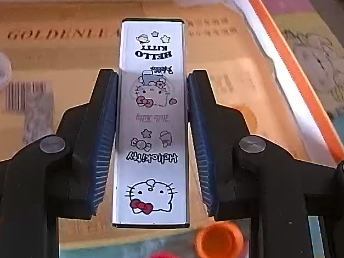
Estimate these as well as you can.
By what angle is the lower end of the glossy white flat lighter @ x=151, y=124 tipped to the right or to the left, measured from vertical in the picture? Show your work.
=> Ends: lower x=150, y=228; upper x=153, y=18
Result: 1 degree to the left
